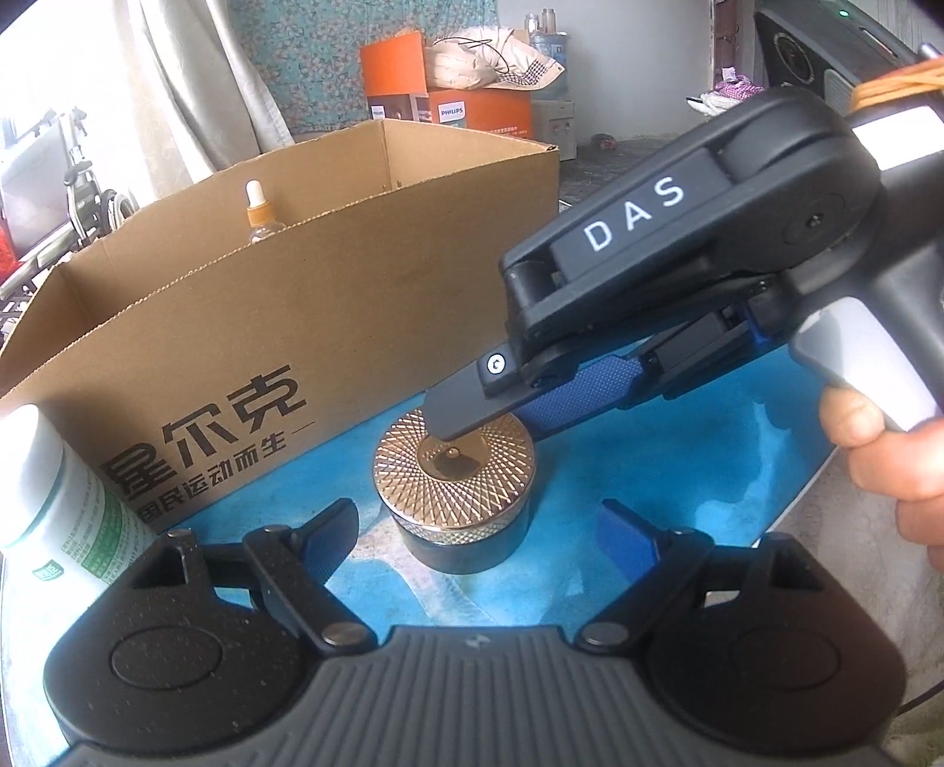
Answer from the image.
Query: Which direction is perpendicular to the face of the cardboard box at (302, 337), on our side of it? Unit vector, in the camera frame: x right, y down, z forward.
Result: [0.56, 0.56, -0.61]
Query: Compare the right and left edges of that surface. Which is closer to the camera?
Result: Left.
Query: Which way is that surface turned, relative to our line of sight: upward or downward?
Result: Down.
